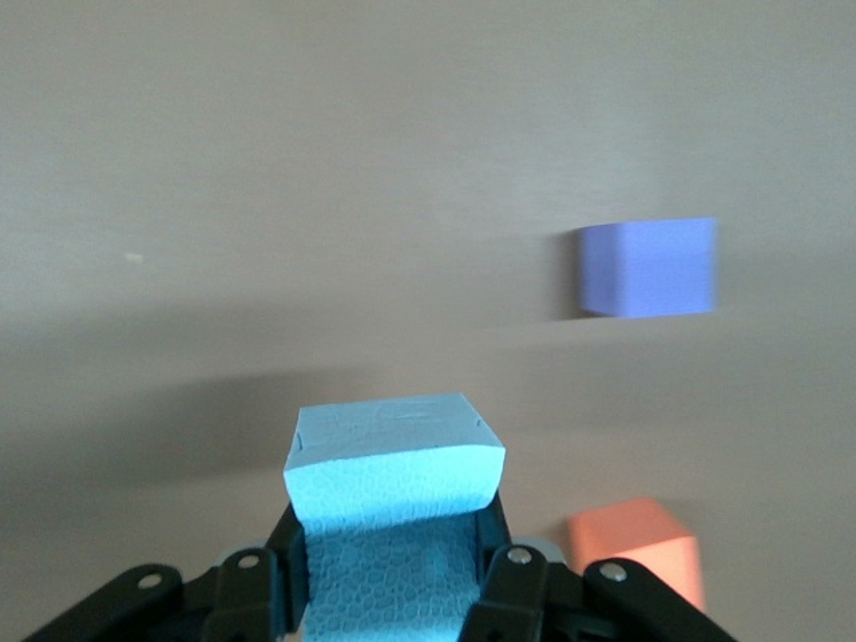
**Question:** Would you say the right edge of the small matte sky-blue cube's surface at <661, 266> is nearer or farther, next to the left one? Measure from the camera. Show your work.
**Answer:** Normal (right, down, forward): x=0.13, y=0.15, z=-0.98
Result: Farther.

